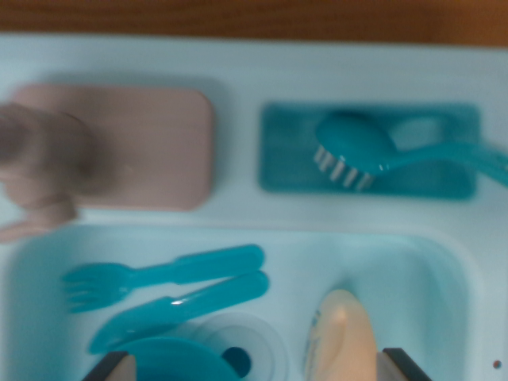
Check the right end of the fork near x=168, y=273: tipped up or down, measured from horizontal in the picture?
Up.
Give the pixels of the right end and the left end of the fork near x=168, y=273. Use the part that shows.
x=263, y=255 and x=64, y=293
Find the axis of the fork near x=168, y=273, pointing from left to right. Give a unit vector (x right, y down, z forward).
(0.98, -0.19, -0.03)
